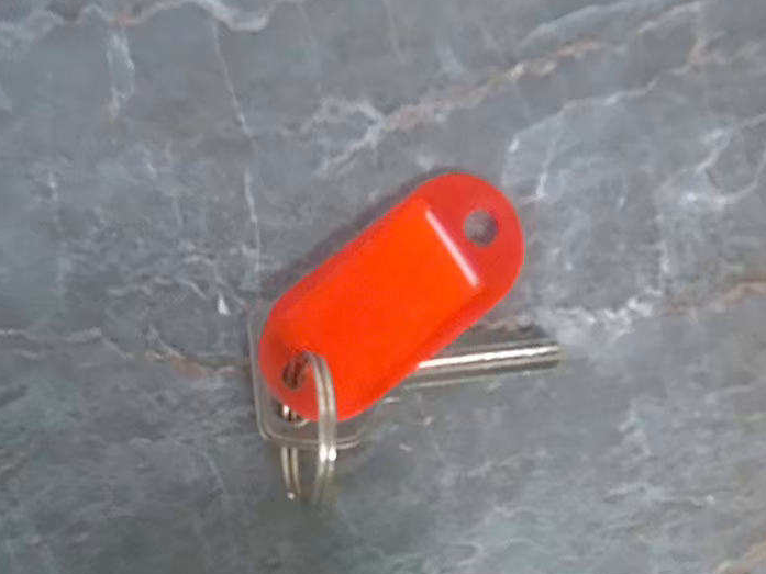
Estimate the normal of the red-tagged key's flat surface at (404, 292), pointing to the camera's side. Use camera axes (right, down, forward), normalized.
[0.25, -0.19, -0.95]
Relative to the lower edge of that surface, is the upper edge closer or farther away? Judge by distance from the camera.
farther away
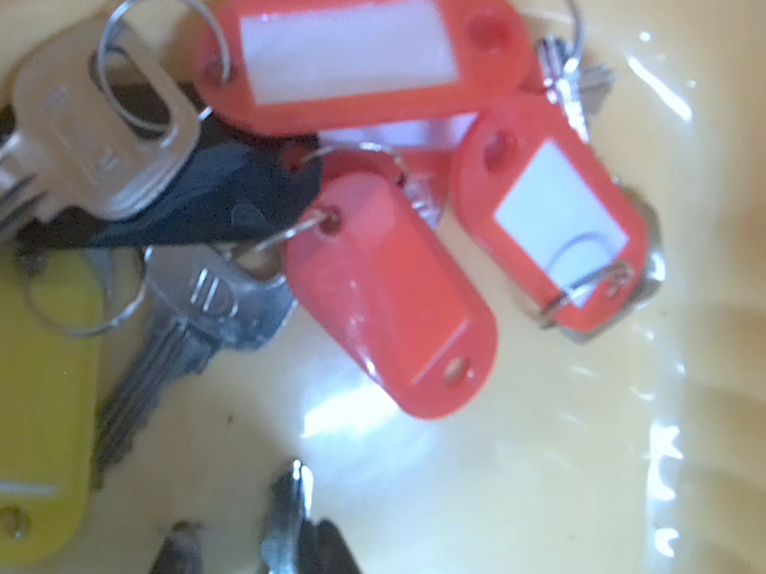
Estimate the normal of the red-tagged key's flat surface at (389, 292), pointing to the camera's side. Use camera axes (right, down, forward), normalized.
[0.41, 0.31, -0.86]
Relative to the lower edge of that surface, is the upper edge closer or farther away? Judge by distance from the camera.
closer
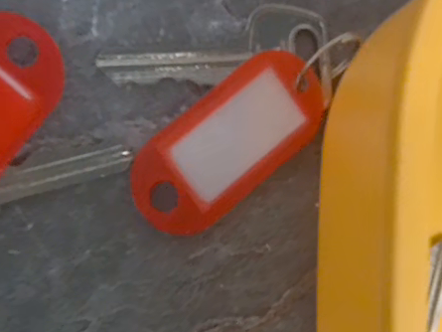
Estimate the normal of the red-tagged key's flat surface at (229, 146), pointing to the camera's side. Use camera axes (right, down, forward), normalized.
[0.23, 0.02, -0.97]
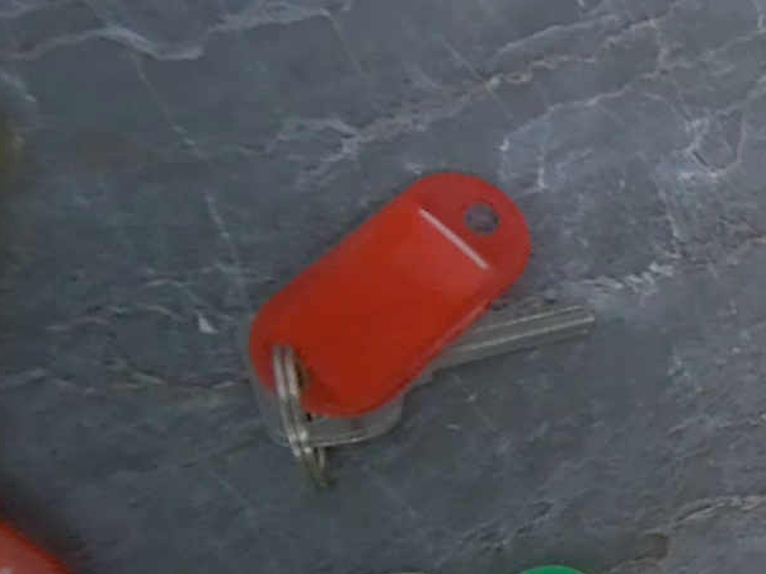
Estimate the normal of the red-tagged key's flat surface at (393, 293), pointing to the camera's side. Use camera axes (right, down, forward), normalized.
[-0.16, -0.28, -0.95]
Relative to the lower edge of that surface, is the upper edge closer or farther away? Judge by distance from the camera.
farther away
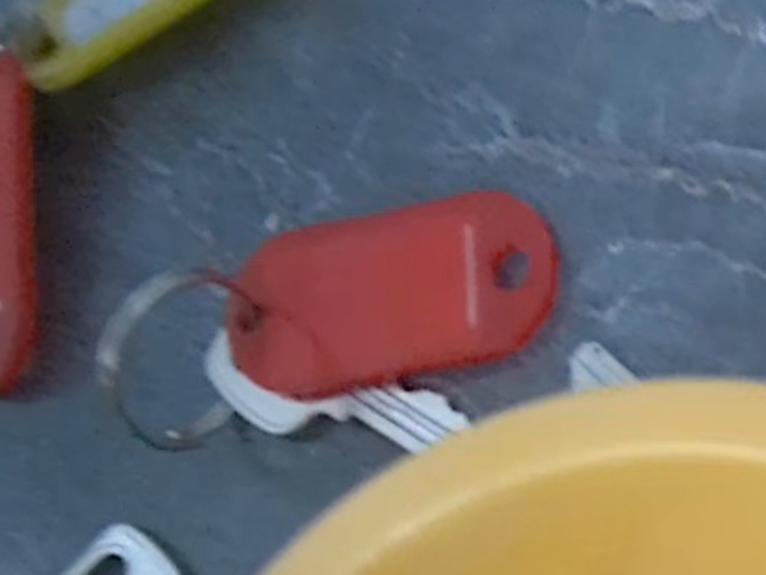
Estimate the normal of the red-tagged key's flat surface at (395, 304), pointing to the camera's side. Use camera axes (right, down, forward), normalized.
[-0.57, -0.34, -0.75]
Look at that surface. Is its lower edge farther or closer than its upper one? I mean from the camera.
closer
